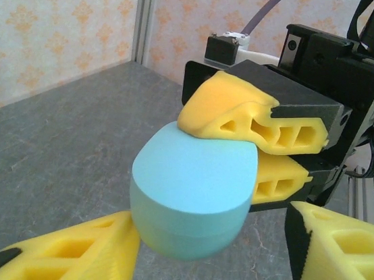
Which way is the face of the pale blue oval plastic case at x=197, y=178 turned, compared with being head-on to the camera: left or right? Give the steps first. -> Normal (right, down, forward): (0.12, -0.81, -0.58)
Result: Right.
